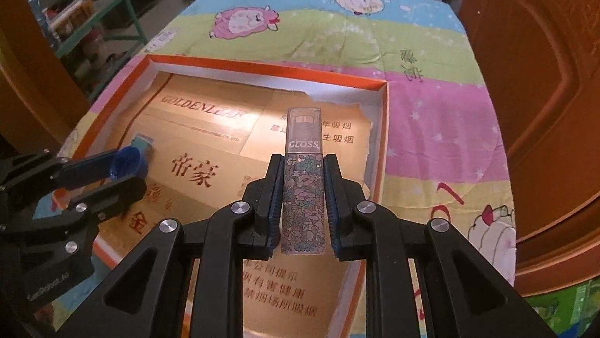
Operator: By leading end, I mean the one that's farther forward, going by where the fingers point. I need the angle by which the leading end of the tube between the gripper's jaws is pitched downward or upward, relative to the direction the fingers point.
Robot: Upward by 41°.
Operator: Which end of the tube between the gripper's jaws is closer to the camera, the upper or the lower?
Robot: The lower end.
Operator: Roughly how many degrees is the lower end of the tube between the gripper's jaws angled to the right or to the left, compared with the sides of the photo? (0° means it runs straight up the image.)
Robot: To the left by 1°.
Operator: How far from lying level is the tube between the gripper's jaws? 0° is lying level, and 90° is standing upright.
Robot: 8°.
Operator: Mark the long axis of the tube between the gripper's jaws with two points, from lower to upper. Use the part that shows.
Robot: x=303, y=255 and x=304, y=107
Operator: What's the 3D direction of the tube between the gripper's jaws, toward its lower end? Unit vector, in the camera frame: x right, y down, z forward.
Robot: (-0.02, 0.95, -0.30)
